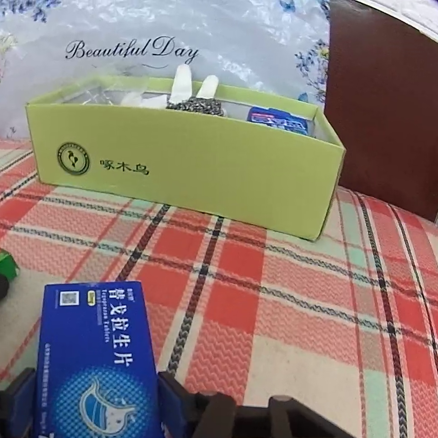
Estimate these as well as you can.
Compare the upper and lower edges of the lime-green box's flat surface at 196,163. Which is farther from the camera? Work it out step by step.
Normal (right, down, forward): x=-0.17, y=0.52, z=-0.84
Result: Lower.
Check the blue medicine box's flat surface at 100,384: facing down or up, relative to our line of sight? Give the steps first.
Normal (right, down, forward): x=0.19, y=-0.83, z=-0.53
Result: Up.
